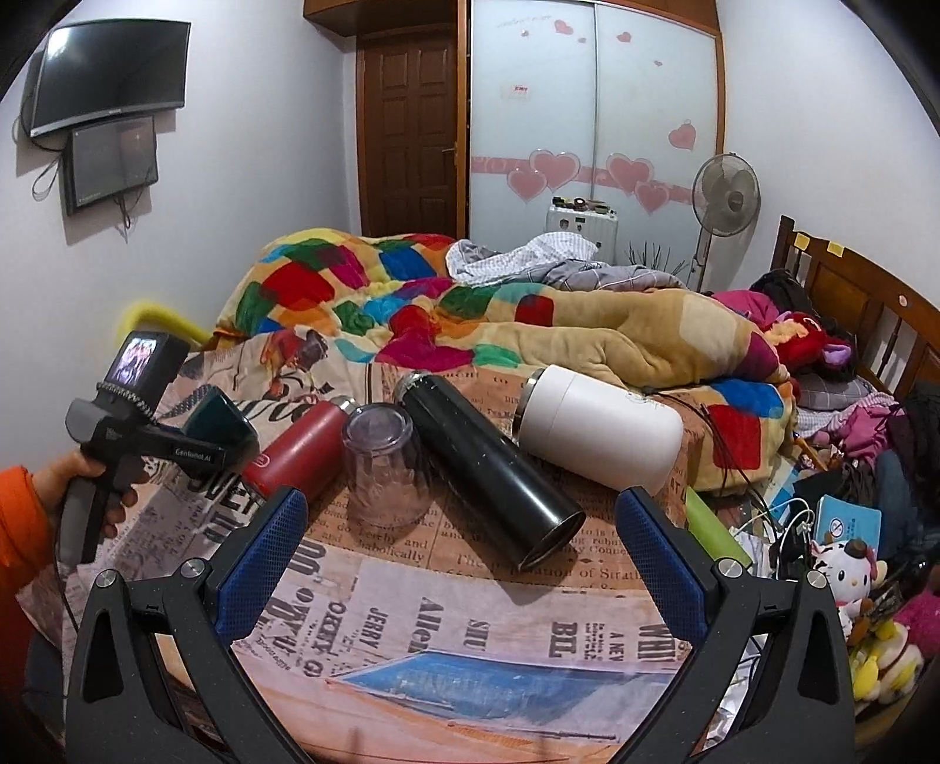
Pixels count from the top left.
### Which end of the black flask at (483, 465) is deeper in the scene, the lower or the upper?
the upper end

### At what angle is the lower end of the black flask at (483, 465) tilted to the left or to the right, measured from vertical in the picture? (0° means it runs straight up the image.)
to the right by 39°

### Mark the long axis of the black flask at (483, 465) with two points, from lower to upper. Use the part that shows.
(556, 553) and (410, 375)

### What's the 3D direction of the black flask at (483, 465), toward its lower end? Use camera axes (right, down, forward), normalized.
x=0.53, y=0.54, z=-0.65

